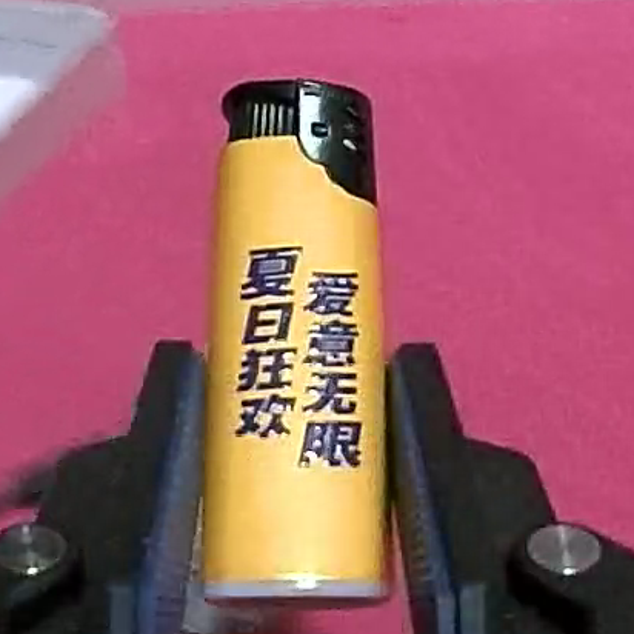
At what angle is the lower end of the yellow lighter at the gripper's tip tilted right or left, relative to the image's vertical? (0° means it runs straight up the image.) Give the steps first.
Ends: lower (298, 606); upper (300, 79)
Result: 0 degrees
